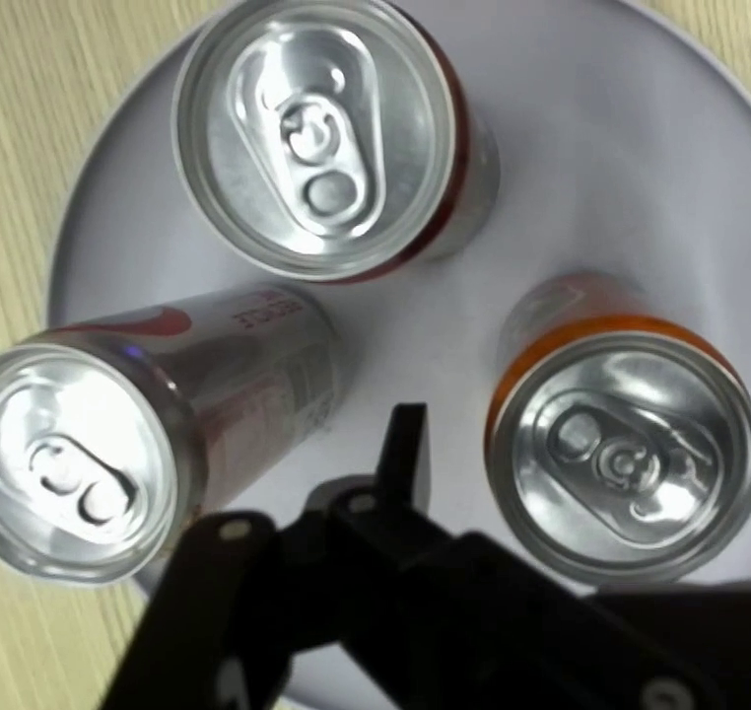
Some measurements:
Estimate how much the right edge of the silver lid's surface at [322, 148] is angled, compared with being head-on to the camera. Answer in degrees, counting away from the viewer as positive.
-18
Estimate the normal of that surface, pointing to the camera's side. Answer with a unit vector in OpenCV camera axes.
(-0.25, 0.20, -0.95)
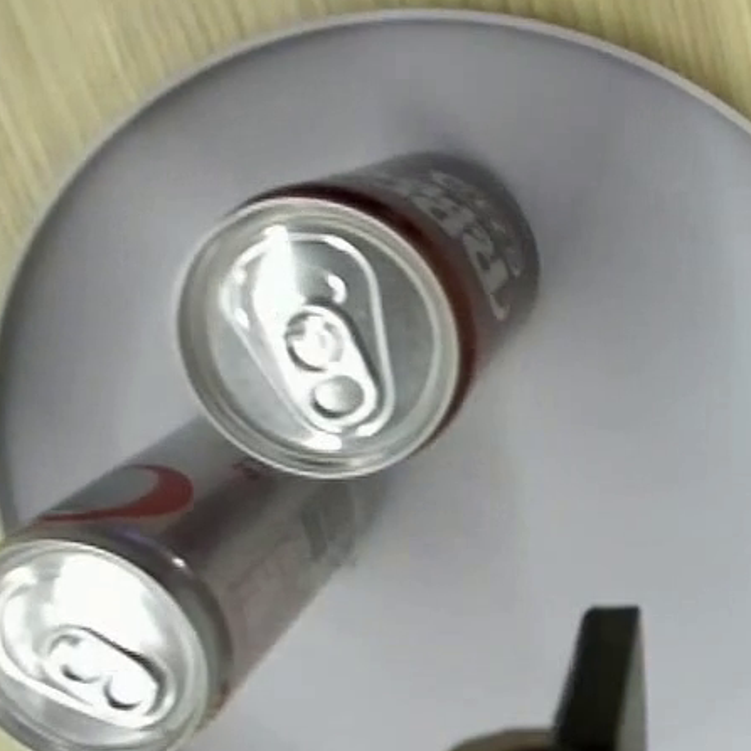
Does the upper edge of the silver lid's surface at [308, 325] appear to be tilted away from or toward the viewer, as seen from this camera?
Toward.
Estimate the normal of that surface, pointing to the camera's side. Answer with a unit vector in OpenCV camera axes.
(-0.27, 0.27, -0.92)
